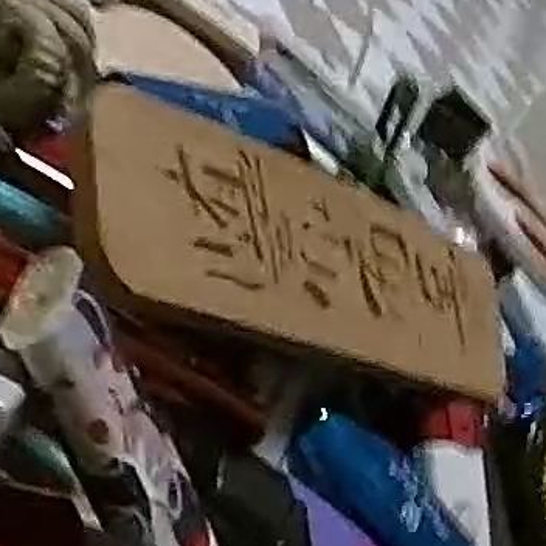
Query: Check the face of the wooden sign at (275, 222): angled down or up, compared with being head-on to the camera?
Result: Up
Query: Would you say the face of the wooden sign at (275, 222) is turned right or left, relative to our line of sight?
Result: Right
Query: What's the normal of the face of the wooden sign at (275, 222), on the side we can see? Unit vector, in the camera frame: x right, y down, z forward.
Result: x=0.76, y=-0.29, z=-0.58
